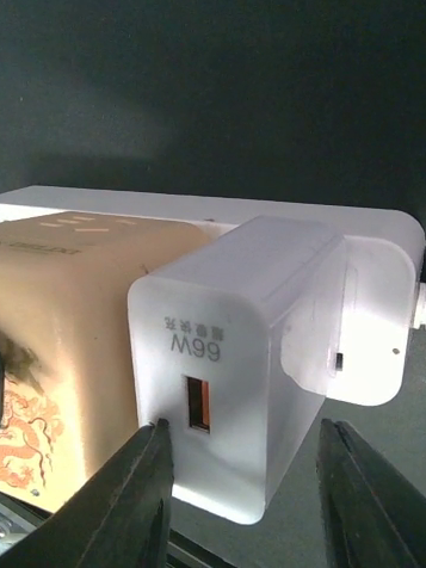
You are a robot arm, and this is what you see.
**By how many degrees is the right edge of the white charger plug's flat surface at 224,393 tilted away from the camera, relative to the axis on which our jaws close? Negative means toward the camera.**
-24

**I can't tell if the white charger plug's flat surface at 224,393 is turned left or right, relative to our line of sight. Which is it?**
left

